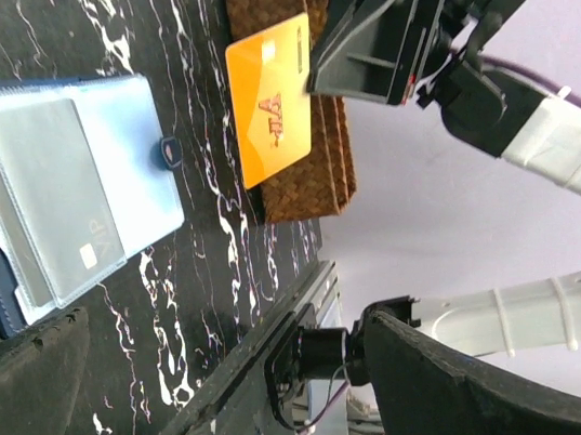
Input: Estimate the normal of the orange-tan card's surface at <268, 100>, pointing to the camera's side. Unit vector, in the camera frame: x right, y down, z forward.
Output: [0.68, 0.46, -0.58]
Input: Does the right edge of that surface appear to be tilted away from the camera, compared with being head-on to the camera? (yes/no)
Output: yes
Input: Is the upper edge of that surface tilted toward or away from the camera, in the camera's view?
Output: toward
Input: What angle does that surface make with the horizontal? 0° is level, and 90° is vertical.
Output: 41 degrees
